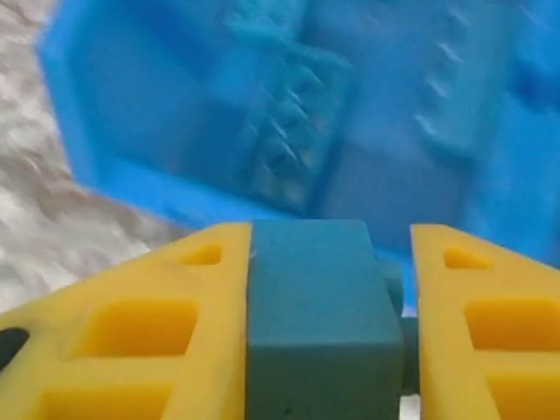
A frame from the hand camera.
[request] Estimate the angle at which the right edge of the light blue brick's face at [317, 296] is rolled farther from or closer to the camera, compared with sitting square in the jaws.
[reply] 2° farther.
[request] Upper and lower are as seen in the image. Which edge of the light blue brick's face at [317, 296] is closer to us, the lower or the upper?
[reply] Lower.
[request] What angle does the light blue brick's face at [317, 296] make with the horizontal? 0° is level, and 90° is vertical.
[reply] 50°.
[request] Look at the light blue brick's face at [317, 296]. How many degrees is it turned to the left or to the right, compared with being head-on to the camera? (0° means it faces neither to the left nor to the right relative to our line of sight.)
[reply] 2° right.
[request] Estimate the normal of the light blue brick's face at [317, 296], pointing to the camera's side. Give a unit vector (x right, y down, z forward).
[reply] (0.00, -0.83, -0.56)
